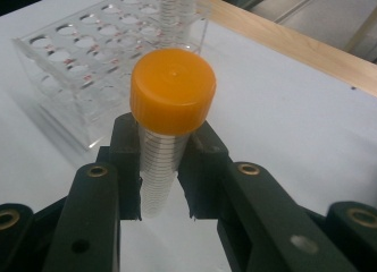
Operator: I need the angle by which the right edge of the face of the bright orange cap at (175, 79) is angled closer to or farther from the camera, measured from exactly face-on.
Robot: 8° farther
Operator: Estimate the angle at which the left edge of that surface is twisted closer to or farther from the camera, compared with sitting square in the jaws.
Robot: 1° farther
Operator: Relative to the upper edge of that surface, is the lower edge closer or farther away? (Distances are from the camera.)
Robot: Closer
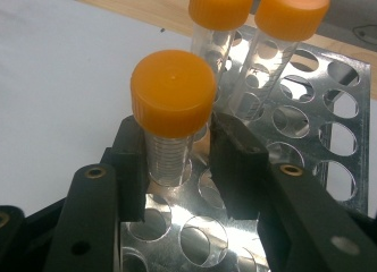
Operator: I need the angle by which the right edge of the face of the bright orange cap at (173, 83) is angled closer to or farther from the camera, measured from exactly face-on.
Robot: 3° farther
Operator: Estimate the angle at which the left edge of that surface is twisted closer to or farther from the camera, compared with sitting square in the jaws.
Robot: 1° farther
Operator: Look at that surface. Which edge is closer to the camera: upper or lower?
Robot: Lower
